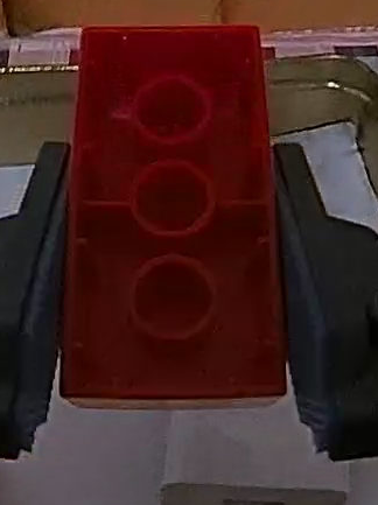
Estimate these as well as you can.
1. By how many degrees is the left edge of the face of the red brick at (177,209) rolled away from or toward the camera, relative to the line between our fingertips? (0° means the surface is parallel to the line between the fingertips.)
3 degrees away
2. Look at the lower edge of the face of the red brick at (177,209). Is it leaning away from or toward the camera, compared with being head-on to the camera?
Toward
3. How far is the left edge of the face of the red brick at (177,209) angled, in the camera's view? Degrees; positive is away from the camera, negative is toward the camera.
2
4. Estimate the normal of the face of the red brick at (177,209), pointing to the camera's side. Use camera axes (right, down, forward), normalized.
x=-0.01, y=-0.23, z=-0.97
